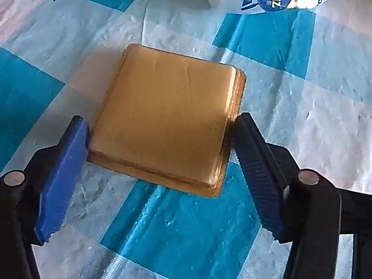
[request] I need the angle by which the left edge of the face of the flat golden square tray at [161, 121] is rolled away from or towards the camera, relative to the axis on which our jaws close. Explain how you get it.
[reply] Normal (right, down, forward): (0.01, -0.28, -0.96)
Line between the fingertips: (1.00, -0.01, 0.09)
Result: 4 deg away from the camera
